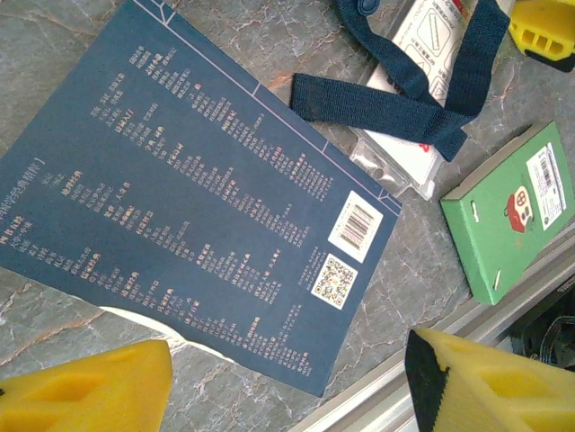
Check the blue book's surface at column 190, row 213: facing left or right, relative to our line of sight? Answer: right
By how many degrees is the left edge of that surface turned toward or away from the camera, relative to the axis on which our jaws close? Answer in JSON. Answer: {"direction": "toward", "degrees": 31}
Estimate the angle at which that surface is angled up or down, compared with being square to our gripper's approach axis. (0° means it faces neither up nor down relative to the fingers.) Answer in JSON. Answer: {"direction": "up", "degrees": 24}
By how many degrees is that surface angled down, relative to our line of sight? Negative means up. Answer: 0
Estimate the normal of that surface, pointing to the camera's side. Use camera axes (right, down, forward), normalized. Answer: [0.50, 0.01, -0.86]
